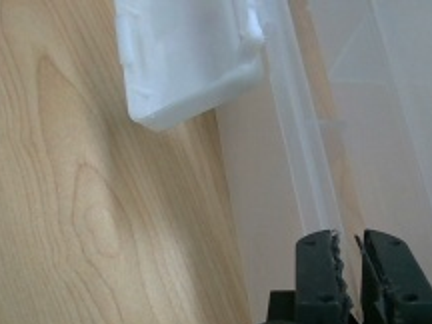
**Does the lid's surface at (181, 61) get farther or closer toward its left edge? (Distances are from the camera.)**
Farther

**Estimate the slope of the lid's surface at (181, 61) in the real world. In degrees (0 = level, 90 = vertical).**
39 deg

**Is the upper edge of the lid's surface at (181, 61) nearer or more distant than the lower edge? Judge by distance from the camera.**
More distant

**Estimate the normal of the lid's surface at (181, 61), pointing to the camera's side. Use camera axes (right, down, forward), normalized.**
x=-0.43, y=-0.19, z=-0.88

